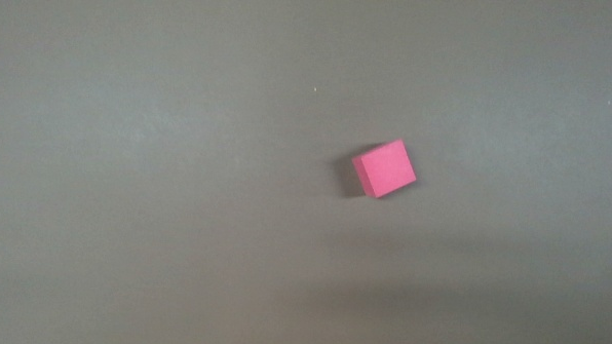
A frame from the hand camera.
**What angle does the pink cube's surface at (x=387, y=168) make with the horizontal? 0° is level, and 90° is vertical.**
2 degrees

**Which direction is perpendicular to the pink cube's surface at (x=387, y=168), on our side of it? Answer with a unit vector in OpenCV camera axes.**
x=0.04, y=-0.02, z=-1.00

